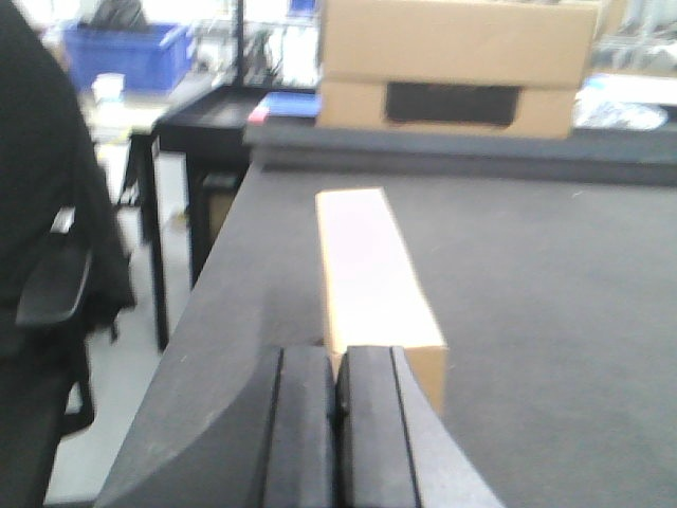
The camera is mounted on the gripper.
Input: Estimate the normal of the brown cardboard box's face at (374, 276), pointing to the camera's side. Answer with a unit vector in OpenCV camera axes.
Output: x=0.03, y=-0.89, z=-0.45
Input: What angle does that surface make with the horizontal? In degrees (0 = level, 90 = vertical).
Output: 1 deg
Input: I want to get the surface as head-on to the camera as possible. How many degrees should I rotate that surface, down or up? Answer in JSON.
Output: {"turn": "down", "degrees": 61}
